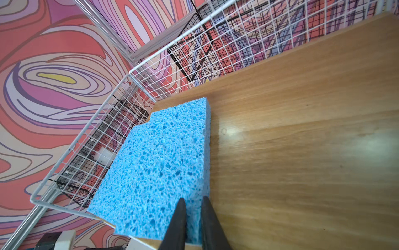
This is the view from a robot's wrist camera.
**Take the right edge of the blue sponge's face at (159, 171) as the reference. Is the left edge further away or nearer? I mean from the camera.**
further away

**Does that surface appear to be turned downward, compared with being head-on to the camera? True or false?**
false

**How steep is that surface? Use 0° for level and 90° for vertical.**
2 degrees

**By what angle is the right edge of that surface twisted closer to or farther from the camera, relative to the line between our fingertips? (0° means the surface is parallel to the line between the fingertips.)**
31 degrees closer

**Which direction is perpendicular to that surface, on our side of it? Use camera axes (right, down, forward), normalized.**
[-0.48, -0.58, -0.66]

